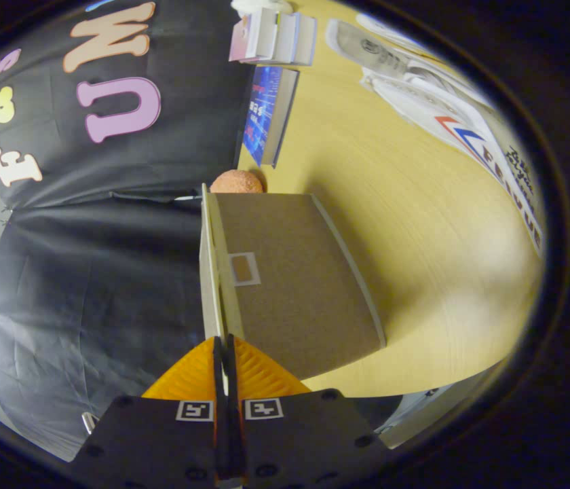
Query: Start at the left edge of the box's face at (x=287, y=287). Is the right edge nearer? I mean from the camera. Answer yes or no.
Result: no
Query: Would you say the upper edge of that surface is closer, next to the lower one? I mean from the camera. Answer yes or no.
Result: no
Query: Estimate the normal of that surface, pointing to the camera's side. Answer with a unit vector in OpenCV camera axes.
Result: (0.35, -0.58, -0.73)
